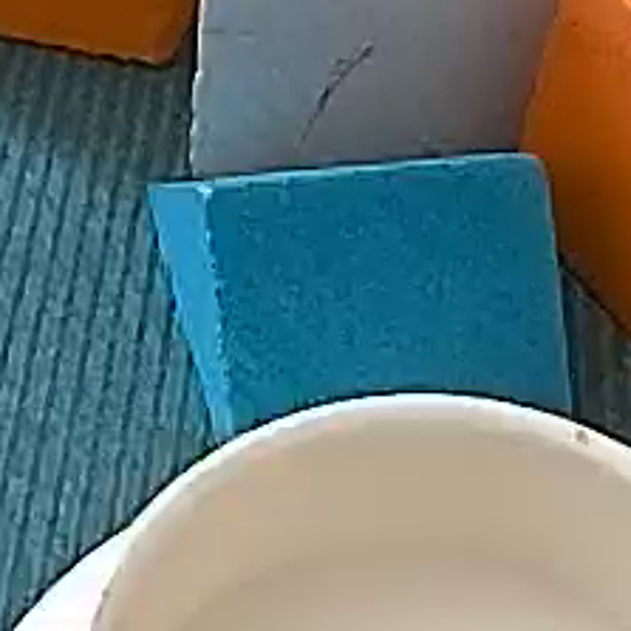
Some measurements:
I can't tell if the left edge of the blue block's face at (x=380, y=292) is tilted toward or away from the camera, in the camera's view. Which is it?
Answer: toward
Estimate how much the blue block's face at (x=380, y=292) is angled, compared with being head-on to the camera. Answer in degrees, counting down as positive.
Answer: 1
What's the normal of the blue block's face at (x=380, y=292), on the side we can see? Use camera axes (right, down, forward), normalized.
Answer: x=0.22, y=0.03, z=-0.97
